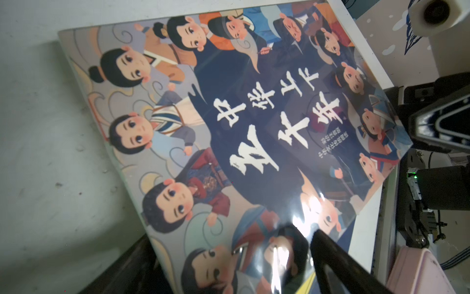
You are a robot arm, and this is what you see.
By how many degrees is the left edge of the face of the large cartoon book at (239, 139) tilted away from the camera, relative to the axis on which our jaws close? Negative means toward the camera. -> -21
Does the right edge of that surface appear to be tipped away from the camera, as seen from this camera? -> Yes
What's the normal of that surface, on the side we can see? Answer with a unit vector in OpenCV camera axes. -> (0.38, -0.27, -0.88)
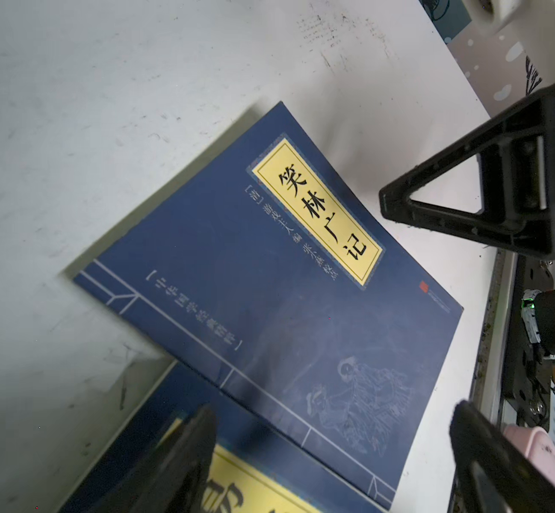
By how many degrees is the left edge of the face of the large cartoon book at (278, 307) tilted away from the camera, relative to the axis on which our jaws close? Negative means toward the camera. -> -32
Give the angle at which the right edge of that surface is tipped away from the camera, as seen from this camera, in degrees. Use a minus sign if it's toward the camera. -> 23
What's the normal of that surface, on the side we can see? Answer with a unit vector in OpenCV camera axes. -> (0.38, -0.20, -0.90)
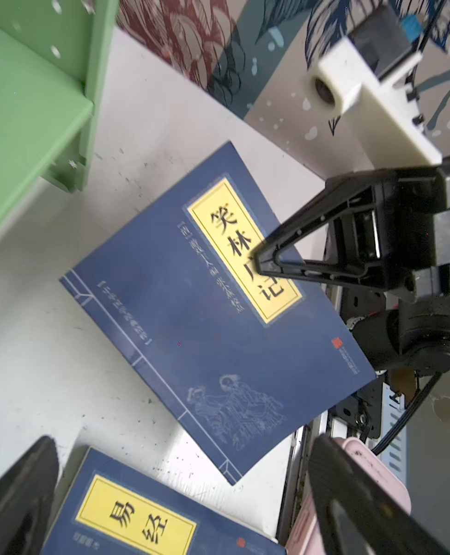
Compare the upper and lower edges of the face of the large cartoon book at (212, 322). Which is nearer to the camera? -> Upper
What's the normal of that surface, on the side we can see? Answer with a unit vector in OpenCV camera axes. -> (0.24, 0.18, -0.95)
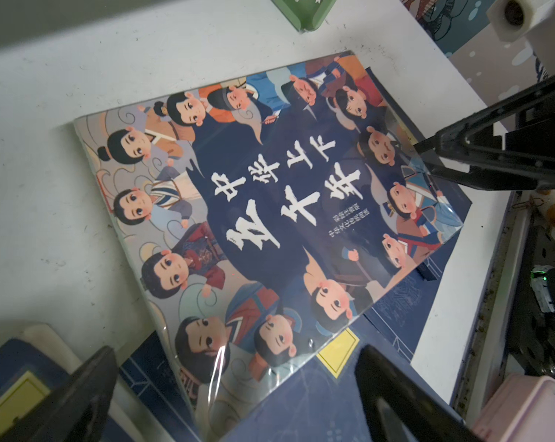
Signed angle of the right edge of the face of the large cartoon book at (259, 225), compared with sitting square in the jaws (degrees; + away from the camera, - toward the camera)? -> 15
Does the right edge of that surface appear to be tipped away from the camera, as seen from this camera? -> Yes
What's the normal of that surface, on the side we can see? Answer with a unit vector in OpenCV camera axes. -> (0.41, -0.31, -0.85)
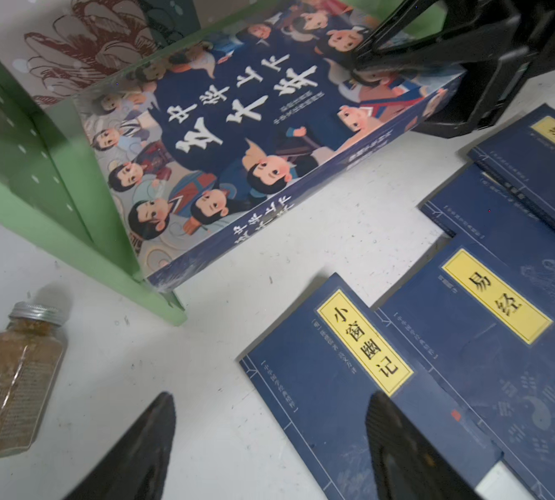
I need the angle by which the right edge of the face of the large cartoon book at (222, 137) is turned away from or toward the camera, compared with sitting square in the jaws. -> Toward by 7 deg
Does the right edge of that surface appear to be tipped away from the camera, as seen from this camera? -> No
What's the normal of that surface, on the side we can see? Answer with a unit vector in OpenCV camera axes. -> (-0.08, -0.43, -0.90)
